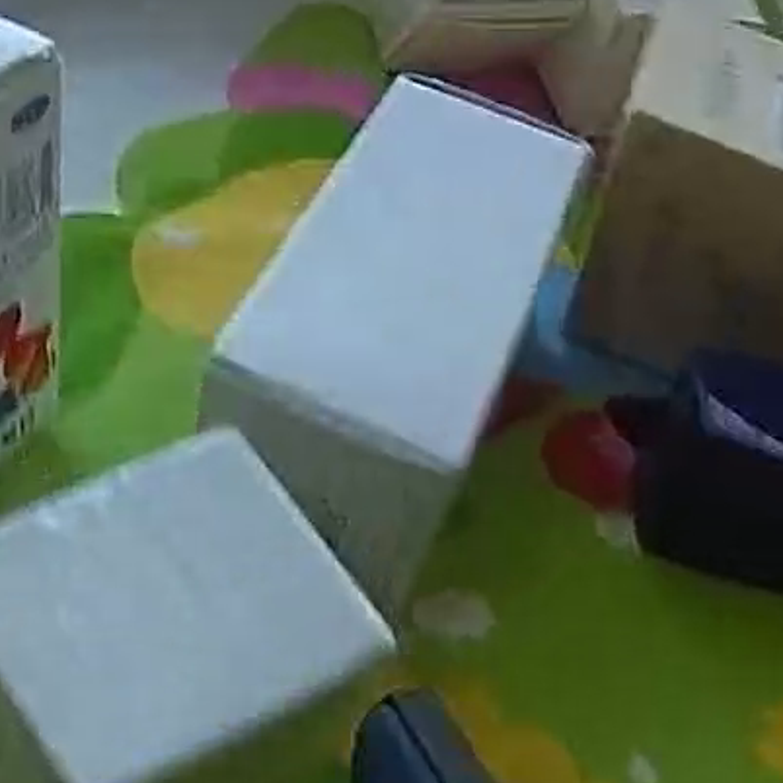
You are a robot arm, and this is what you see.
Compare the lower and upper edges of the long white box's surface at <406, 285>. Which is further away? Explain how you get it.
Normal (right, down, forward): [0.23, -0.67, -0.71]
Result: the upper edge
